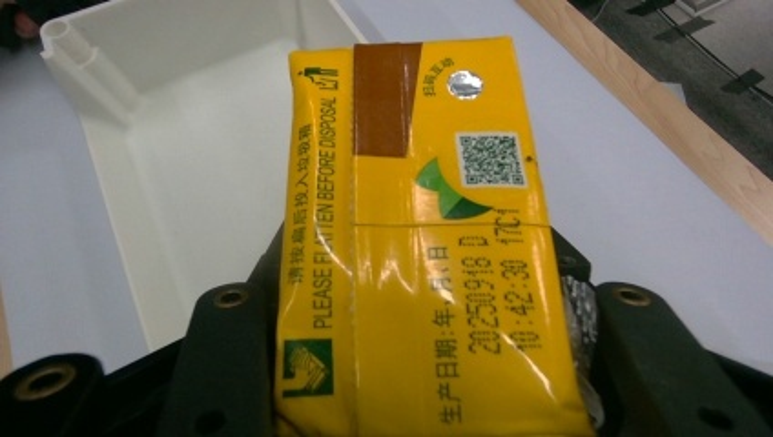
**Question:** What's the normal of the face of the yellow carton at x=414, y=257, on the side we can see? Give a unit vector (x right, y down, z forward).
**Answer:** [-0.06, -0.33, -0.94]

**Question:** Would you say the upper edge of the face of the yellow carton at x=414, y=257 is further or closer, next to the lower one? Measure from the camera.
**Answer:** Further

